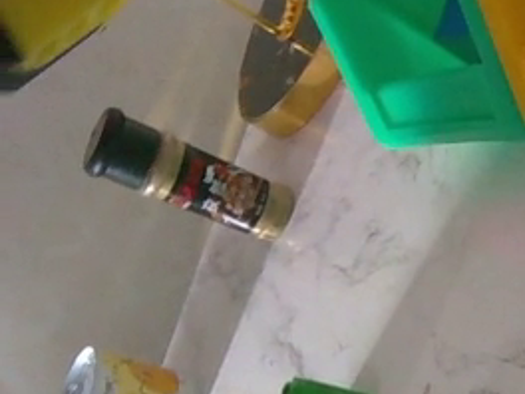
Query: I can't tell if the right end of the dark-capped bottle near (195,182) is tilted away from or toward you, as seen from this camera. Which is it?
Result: away from me
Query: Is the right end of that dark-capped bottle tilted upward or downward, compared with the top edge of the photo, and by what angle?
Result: 23° downward
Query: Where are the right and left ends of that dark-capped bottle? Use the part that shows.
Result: (287,222) and (89,137)
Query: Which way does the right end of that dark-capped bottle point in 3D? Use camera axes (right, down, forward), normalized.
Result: (0.89, 0.38, 0.25)
